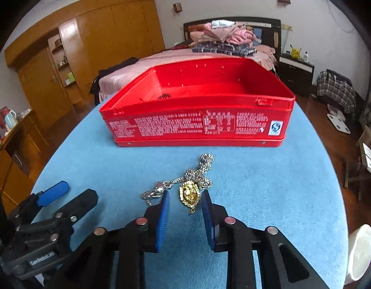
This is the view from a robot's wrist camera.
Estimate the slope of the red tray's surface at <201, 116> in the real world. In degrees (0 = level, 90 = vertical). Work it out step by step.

Normal (right, down, forward): (-0.16, 0.69, -0.71)
Up: (-0.16, -0.73, -0.66)
Result: 90 degrees

